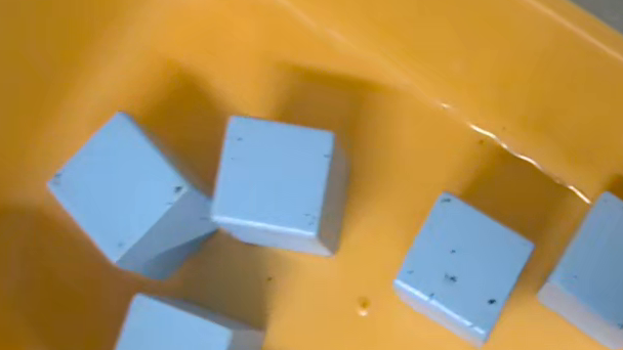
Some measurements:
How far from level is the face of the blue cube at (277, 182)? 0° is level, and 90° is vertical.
1 degree
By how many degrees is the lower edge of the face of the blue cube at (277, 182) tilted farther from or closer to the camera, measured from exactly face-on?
17 degrees closer
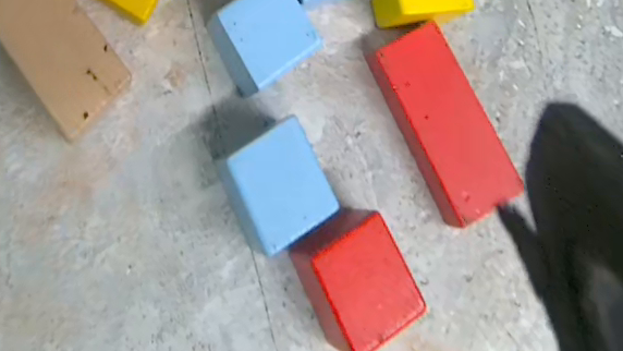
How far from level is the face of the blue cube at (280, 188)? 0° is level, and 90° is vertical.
1 degree
